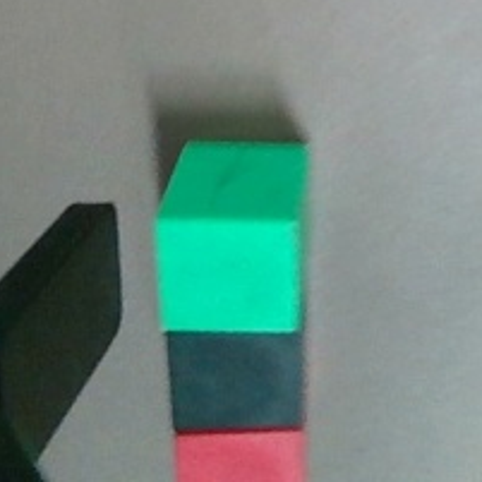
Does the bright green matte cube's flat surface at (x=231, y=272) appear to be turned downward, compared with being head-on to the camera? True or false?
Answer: true
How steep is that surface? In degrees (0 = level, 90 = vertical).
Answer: 3 degrees
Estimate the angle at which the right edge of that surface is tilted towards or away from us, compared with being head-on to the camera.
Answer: towards us by 7 degrees
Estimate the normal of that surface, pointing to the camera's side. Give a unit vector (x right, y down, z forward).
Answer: x=-0.10, y=0.57, z=-0.81
